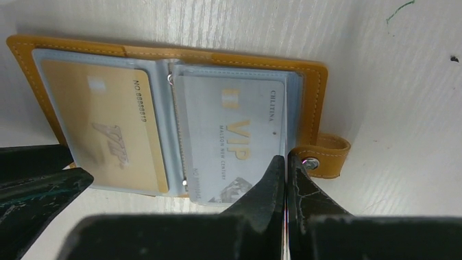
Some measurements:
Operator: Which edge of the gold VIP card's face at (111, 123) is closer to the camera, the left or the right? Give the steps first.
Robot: Normal (right, down, forward): x=-0.23, y=0.55, z=-0.80
Result: the right edge
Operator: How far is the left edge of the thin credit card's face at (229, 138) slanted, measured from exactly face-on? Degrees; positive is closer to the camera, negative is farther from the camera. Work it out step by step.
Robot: Normal (right, down, forward): x=-0.23, y=0.52, z=-0.82
Result: -16
